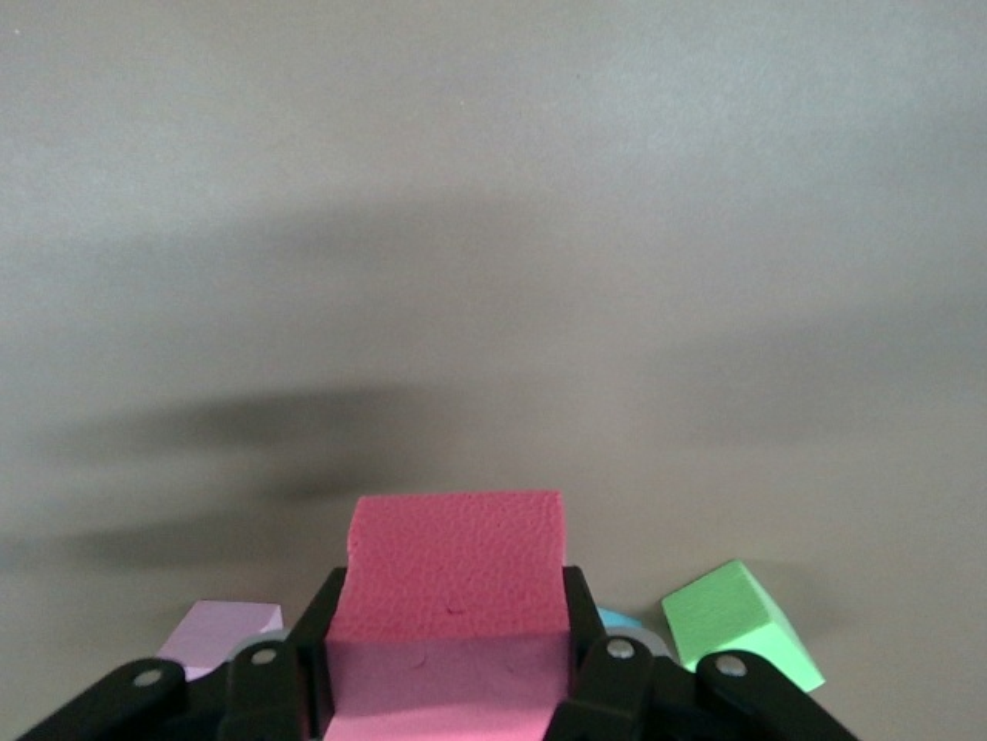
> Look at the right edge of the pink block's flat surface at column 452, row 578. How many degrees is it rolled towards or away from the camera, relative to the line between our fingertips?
Away by 1°.
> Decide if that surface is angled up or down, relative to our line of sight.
Up.
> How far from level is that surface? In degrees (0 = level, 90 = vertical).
90°.
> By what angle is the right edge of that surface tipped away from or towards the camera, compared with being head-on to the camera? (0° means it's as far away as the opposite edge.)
Towards by 3°.
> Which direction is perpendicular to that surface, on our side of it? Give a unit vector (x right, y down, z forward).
[0.00, -0.95, -0.31]
